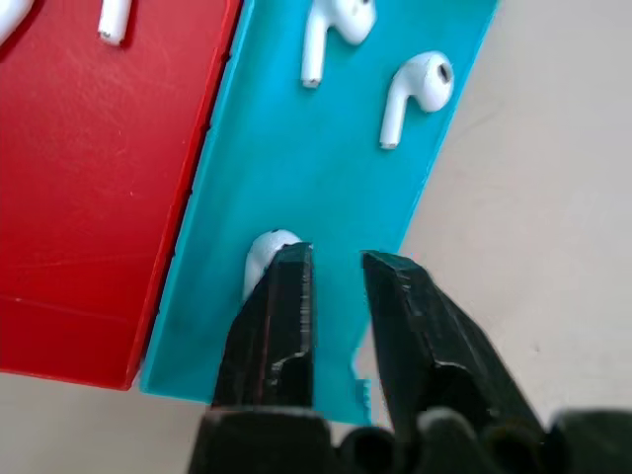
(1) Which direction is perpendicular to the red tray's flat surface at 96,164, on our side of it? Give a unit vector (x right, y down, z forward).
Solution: x=0.24, y=0.26, z=-0.93
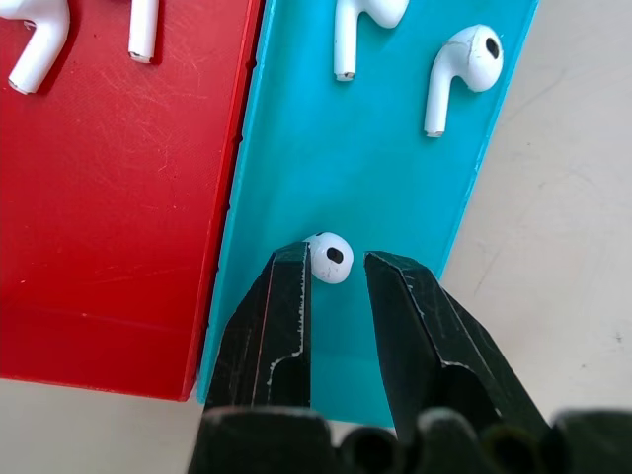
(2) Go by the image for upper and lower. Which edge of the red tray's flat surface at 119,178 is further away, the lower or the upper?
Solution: lower
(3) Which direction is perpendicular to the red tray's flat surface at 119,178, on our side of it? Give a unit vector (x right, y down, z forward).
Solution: x=0.12, y=0.29, z=-0.95
